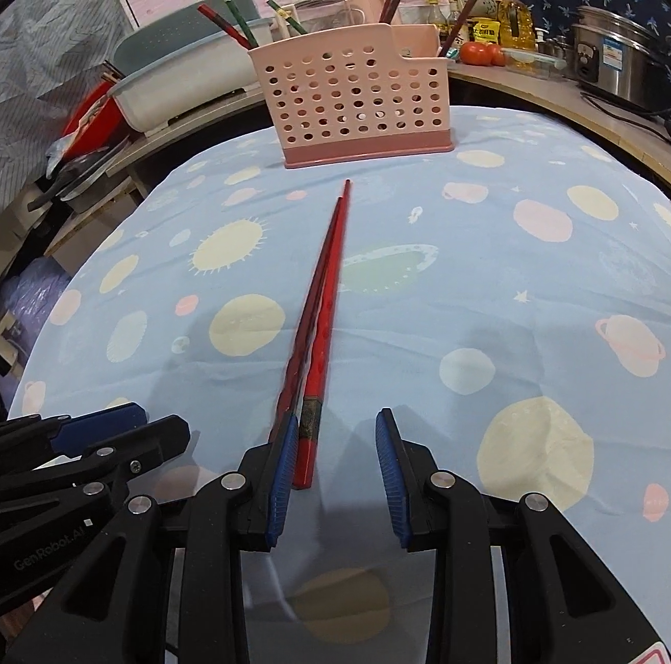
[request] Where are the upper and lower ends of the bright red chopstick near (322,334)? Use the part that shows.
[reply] (348,180) and (299,489)
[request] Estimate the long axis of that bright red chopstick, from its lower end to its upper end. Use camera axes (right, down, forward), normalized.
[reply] (0.10, -0.80, 0.59)
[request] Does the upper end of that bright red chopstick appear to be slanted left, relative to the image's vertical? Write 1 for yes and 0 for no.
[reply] 0
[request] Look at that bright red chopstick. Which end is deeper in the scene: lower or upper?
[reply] Upper
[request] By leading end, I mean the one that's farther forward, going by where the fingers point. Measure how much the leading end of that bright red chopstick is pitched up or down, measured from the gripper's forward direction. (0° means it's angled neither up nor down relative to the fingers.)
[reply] 41 degrees up
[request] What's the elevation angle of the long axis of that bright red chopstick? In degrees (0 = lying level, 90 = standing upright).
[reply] 0 degrees
